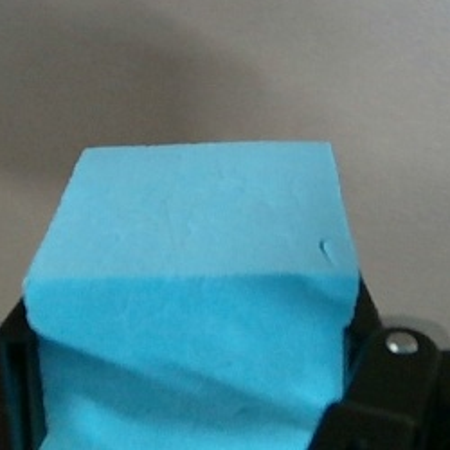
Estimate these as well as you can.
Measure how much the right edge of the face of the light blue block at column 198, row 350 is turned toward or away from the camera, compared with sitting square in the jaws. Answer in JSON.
{"direction": "toward", "degrees": 1}
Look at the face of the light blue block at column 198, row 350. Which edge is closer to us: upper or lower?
the upper edge
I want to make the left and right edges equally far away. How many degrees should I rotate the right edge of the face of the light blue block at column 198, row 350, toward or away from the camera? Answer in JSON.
{"turn": "away", "degrees": 5}
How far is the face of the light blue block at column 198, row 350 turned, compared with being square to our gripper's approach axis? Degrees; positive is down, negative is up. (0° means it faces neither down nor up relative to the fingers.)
5
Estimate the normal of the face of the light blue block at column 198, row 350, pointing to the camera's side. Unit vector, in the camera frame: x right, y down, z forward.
x=-0.05, y=0.46, z=-0.89
